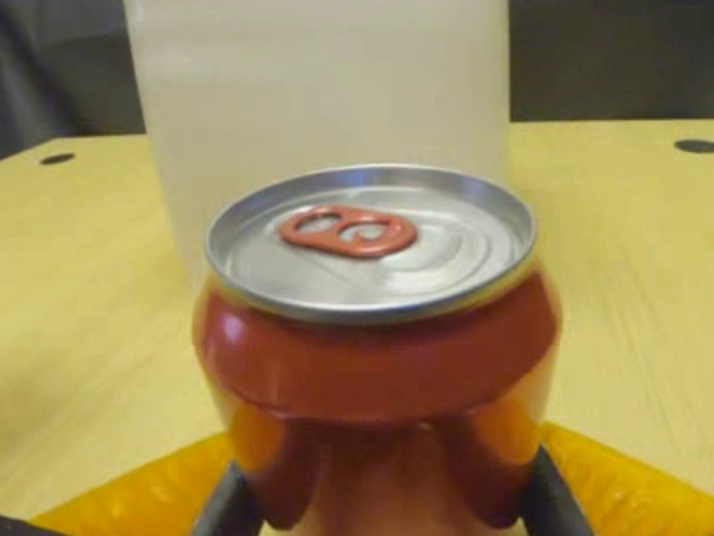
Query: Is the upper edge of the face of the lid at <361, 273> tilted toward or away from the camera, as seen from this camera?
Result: away
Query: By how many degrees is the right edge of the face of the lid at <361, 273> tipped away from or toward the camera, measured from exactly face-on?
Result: 7° toward
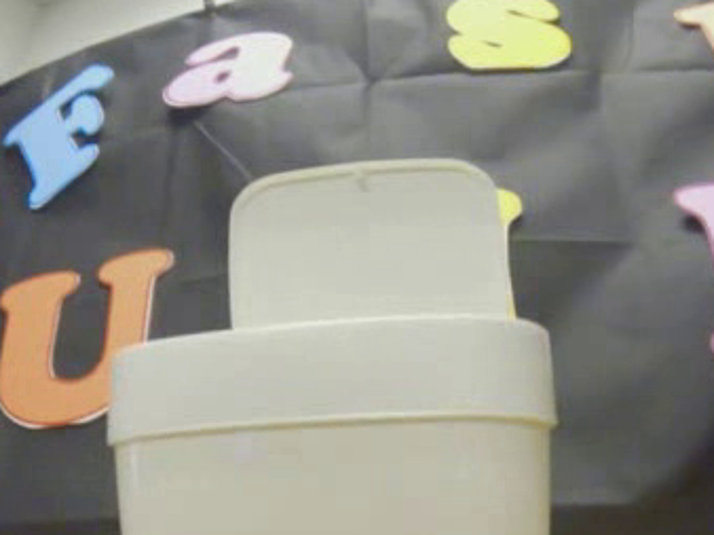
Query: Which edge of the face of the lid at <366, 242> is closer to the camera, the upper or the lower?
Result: lower
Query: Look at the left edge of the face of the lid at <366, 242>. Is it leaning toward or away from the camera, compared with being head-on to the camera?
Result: away
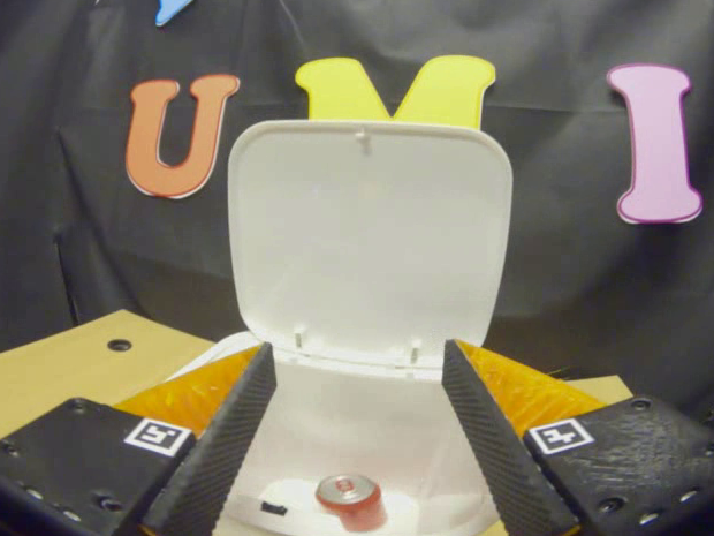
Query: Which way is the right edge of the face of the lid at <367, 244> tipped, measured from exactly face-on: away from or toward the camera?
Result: toward
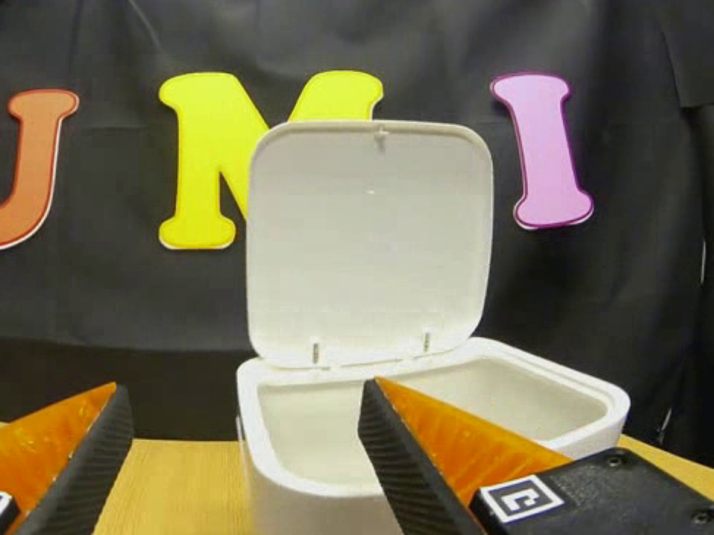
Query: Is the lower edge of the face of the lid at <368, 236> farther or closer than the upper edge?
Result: farther
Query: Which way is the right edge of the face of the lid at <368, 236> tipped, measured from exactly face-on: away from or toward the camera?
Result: away
